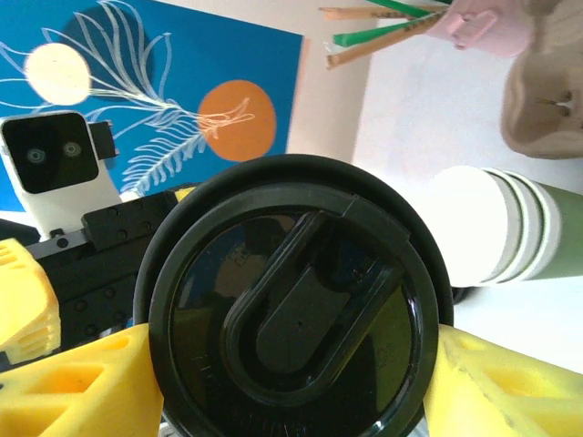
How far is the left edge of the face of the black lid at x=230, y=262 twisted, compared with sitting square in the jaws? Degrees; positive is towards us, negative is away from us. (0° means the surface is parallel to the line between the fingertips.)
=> 0
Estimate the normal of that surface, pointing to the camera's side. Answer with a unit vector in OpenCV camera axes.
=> (0.00, -0.03, -1.00)
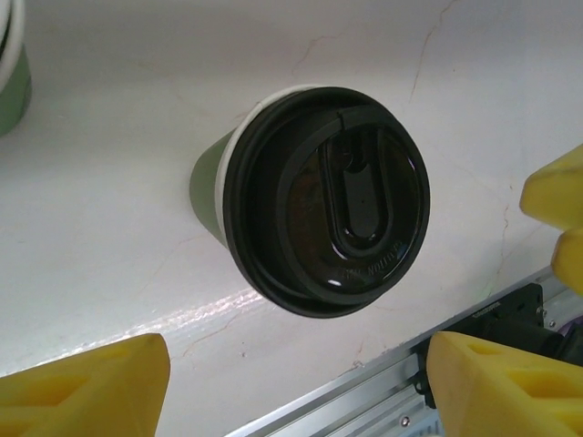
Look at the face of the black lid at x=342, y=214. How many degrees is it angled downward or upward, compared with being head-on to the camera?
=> 6 deg downward
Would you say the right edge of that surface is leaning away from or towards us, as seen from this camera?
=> away from us
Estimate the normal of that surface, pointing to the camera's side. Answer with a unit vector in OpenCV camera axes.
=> (0.49, 0.10, -0.87)
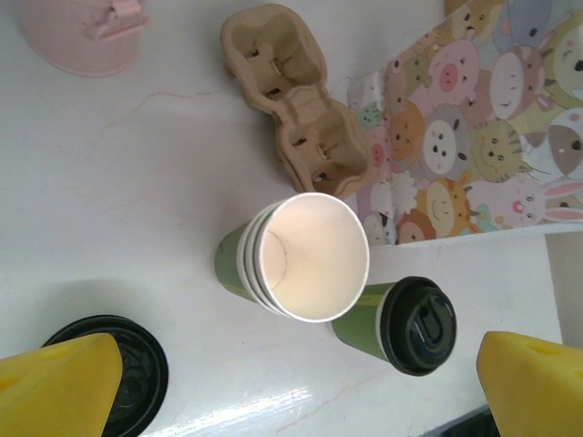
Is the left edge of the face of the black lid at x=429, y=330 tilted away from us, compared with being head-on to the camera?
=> no
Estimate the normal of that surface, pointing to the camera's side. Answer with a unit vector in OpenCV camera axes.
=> (0.48, -0.12, -0.87)
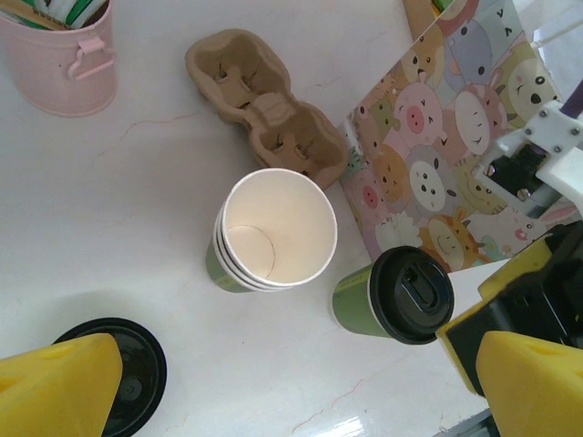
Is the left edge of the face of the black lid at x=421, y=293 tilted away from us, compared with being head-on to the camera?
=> no
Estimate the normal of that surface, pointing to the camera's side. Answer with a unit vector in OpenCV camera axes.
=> (0.41, -0.31, -0.86)
